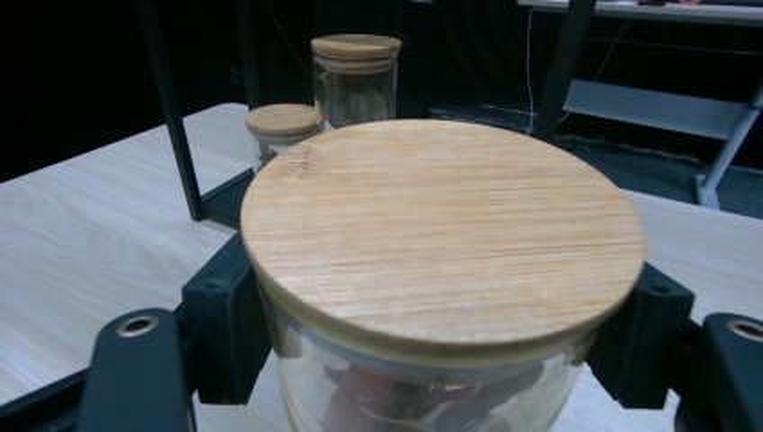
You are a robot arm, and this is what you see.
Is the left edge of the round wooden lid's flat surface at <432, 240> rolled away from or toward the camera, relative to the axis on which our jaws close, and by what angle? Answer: toward the camera by 1°
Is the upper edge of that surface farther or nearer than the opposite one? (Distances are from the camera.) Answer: farther
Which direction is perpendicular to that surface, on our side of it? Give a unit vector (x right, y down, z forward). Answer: (0.03, -0.79, -0.61)
